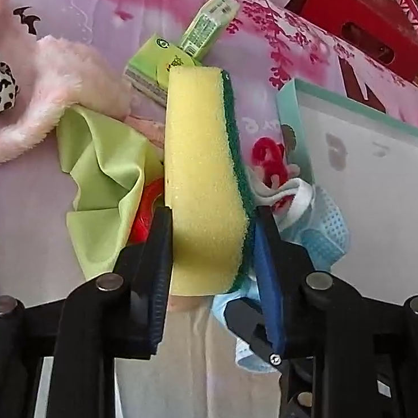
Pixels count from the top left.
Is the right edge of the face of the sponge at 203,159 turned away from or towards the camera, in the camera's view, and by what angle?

Away from the camera by 2 degrees

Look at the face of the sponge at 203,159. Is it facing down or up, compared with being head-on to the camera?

Up

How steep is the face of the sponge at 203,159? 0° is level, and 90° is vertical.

25 degrees

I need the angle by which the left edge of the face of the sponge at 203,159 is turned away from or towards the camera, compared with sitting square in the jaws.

Towards the camera by 2 degrees

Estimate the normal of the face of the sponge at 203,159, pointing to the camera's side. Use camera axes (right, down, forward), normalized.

[0.04, -0.38, -0.92]

